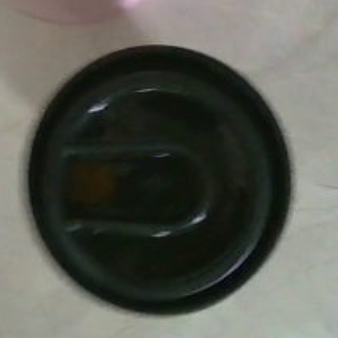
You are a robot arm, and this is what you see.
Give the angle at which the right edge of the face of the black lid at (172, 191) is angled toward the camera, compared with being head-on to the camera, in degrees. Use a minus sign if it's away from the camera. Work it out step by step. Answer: Normal (right, down, forward): x=-0.03, y=0.12, z=-0.99
Result: 2
